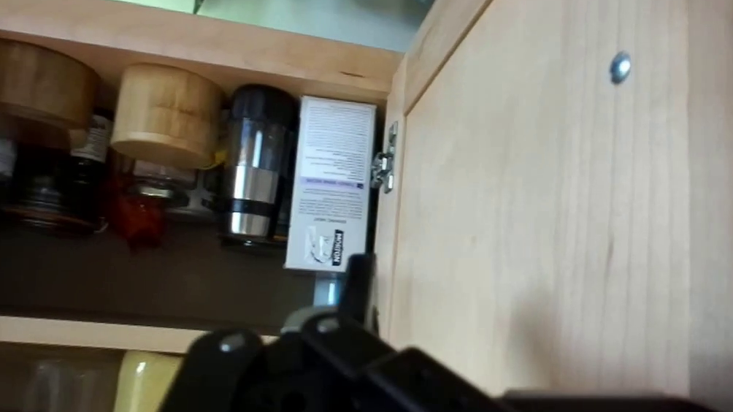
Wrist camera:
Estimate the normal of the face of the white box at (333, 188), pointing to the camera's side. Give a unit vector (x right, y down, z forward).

x=0.07, y=-0.19, z=-0.98

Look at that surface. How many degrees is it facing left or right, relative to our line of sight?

1 degree right

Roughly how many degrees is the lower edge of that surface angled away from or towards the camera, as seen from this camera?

13 degrees towards the camera

